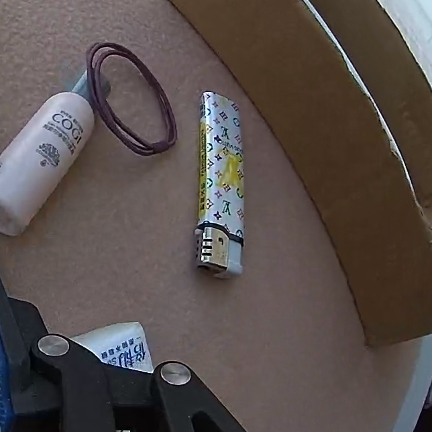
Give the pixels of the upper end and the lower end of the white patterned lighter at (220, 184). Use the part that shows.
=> (213, 90) and (217, 278)
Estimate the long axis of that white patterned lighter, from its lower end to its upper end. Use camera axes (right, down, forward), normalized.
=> (0.00, -0.92, 0.40)
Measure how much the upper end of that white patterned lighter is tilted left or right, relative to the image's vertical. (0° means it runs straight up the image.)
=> 1 degree left.
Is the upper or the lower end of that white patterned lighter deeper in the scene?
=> The upper end.
